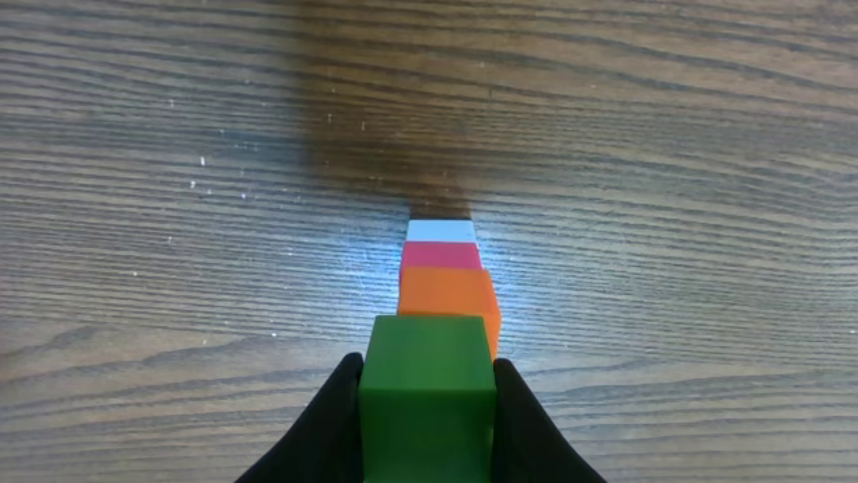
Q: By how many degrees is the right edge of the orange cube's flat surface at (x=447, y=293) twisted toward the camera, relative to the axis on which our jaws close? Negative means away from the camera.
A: 1
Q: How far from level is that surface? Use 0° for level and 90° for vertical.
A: 81°.
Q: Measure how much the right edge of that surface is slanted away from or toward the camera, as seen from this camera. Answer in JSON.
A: {"direction": "away", "degrees": 3}
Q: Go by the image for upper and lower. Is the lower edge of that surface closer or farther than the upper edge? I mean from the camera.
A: Closer.
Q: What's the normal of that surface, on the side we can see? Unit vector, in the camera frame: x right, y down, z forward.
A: (0.01, -0.88, -0.47)
